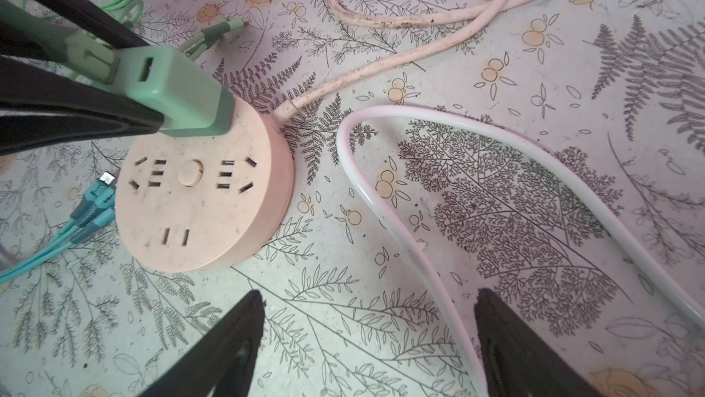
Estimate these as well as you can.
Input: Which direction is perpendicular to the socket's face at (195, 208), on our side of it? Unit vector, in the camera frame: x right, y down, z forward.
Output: (-0.23, -0.11, -0.97)
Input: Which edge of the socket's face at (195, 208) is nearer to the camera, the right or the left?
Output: Right
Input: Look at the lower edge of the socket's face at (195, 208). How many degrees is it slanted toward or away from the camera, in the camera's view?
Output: Toward by 9°
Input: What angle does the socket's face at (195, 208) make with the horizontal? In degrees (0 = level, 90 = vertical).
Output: 2°
